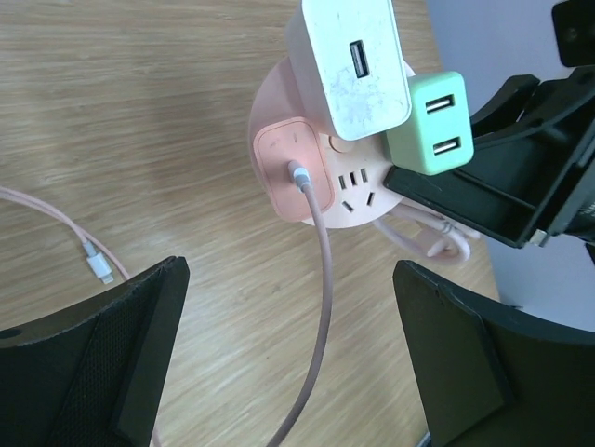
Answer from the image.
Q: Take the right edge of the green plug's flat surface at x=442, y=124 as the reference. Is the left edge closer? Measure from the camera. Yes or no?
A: yes
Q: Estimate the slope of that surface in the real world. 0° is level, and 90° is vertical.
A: 39 deg
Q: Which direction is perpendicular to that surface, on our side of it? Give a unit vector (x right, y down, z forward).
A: (0.13, 0.32, -0.94)
